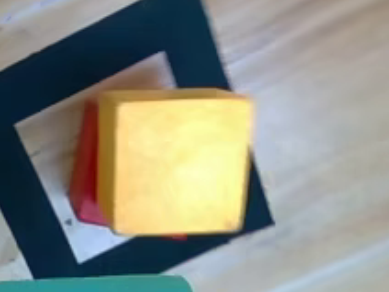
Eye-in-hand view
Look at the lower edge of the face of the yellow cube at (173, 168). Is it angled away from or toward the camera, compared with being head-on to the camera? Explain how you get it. Normal (right, down, forward): [0.23, 0.14, -0.96]
Result: away
